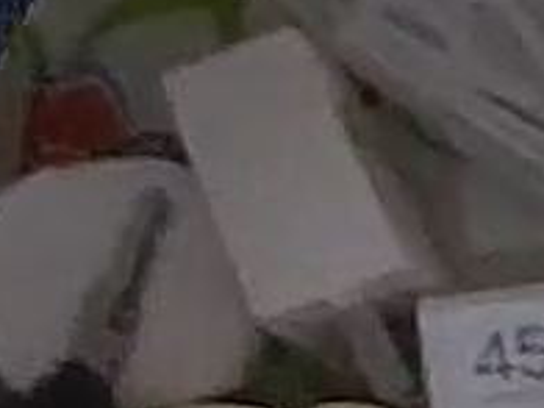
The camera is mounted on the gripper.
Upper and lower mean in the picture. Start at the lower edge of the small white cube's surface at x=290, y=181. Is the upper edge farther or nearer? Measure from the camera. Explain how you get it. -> Normal (right, down, forward): x=-0.34, y=-0.18, z=-0.92
Result: farther
